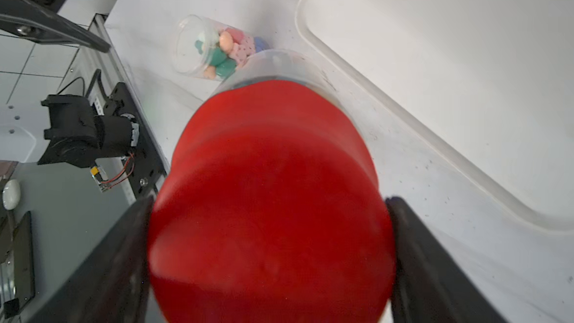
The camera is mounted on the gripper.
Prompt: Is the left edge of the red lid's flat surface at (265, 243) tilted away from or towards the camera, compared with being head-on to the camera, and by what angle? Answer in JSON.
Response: {"direction": "away", "degrees": 6}

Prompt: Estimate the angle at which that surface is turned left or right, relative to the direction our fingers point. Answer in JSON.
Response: {"direction": "left", "degrees": 6}

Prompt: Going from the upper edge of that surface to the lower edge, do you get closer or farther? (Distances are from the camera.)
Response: Farther

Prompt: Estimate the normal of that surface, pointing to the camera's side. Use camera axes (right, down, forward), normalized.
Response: [-0.03, 0.20, -0.98]

